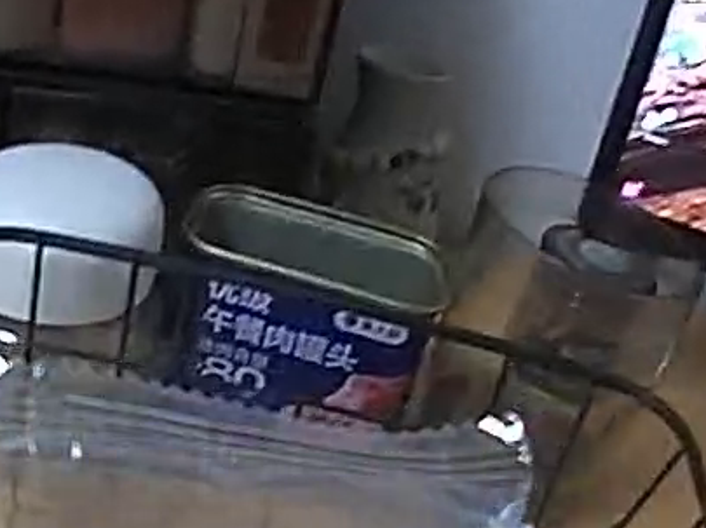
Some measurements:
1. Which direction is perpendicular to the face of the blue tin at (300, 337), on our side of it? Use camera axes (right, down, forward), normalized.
x=-0.09, y=0.49, z=-0.87
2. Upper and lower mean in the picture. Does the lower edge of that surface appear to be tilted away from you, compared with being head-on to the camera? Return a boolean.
True
